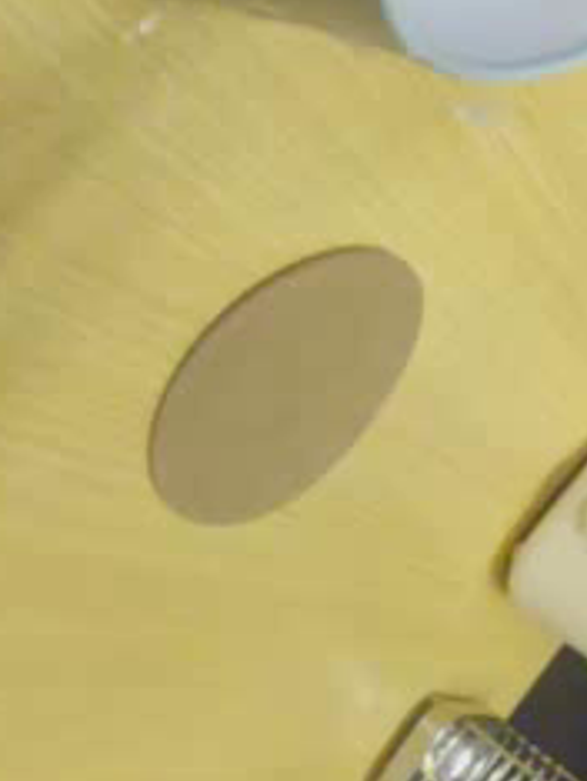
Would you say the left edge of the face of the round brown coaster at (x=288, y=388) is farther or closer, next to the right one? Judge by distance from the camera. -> closer
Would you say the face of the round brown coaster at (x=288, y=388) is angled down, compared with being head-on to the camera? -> yes
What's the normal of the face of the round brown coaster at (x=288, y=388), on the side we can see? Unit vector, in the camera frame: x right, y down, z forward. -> x=0.64, y=0.50, z=-0.58
